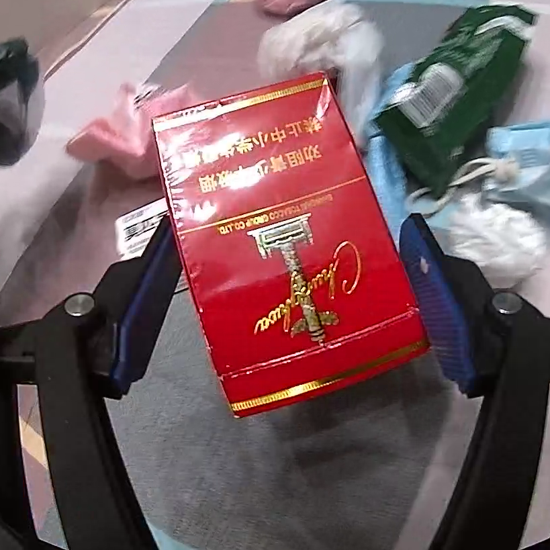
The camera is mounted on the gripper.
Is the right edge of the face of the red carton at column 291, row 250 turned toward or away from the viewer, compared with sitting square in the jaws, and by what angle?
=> Away by 2°
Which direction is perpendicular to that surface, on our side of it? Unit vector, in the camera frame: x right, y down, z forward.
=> (-0.01, -0.06, -1.00)
